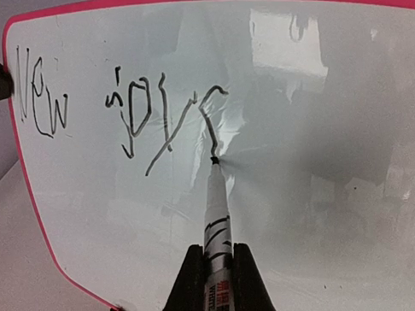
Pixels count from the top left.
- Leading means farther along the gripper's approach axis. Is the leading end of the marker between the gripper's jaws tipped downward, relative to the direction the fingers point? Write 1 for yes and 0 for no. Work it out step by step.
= Ends: upper 216,156; lower 219,310
Axis, lower to upper (right, down, forward): x=0.02, y=-0.44, z=0.90
Fingers: x=0.03, y=-0.59, z=0.81
Result: 1
